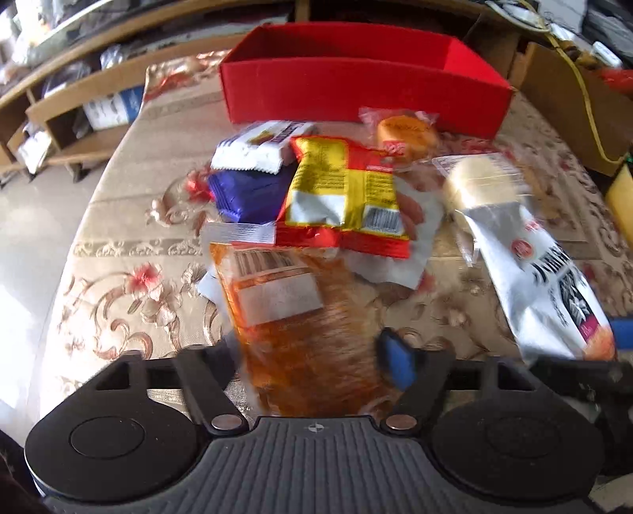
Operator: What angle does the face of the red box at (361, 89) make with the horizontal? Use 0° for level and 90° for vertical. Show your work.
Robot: Normal (right, down, forward): (-0.04, 0.84, -0.53)
Up: (-0.01, -0.54, -0.84)
Result: 90 degrees
